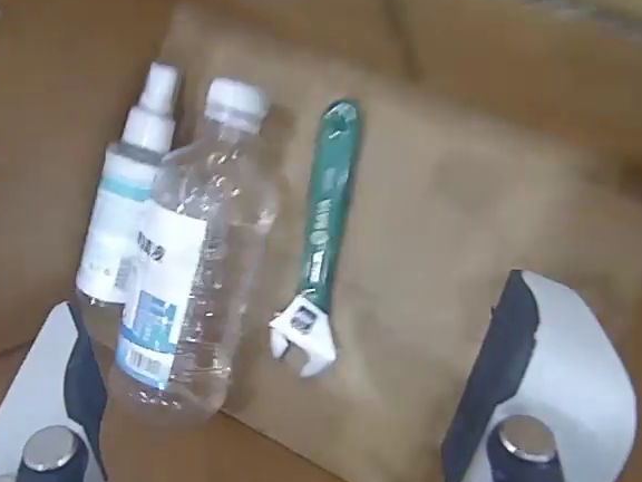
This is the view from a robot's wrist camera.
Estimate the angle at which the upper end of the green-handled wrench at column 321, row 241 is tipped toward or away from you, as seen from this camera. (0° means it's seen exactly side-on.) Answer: 9° toward me
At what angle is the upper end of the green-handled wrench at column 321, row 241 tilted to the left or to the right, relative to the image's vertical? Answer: 10° to the right
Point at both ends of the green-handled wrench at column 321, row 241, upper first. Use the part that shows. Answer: column 346, row 99 and column 297, row 375
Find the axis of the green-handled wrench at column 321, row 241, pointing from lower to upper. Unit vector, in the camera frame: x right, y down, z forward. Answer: [0.17, -0.97, -0.14]
